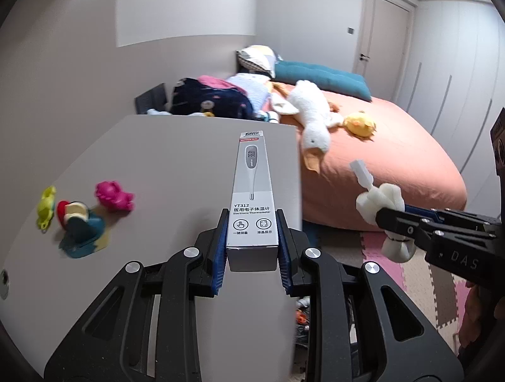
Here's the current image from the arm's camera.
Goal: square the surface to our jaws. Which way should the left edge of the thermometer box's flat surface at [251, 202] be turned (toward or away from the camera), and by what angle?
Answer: Turn it toward the camera by 4°.
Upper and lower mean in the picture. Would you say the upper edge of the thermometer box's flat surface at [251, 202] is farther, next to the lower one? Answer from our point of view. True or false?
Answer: True.
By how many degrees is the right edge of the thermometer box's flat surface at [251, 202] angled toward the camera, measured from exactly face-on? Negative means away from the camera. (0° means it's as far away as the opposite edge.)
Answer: 5
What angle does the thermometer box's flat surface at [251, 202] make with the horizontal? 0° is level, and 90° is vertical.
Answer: 10°.
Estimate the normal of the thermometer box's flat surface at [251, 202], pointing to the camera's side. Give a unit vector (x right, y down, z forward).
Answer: [-0.06, -0.80, -0.60]
